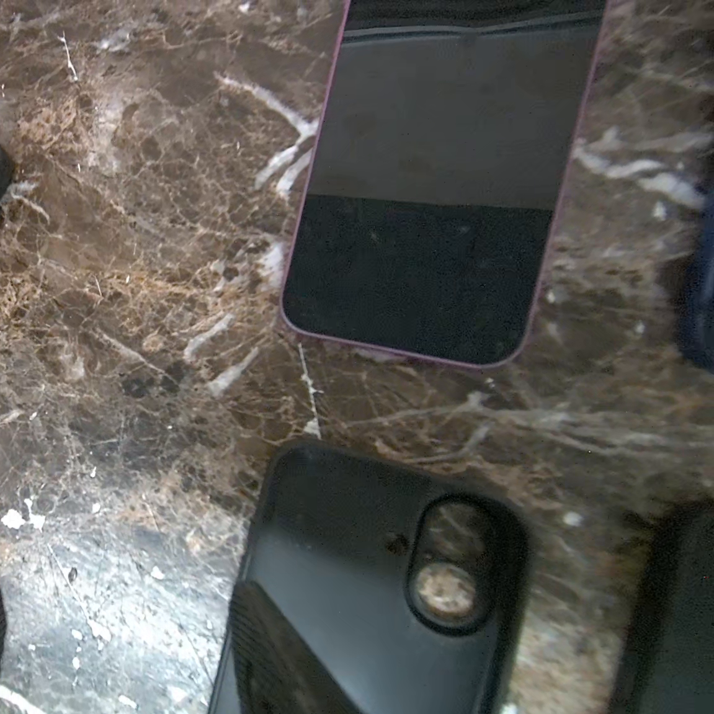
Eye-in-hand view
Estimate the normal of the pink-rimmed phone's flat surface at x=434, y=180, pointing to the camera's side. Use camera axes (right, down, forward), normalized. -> x=0.17, y=-0.10, z=-0.98
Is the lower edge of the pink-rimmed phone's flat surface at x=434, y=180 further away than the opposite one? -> no
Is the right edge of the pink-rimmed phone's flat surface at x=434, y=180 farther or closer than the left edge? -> farther
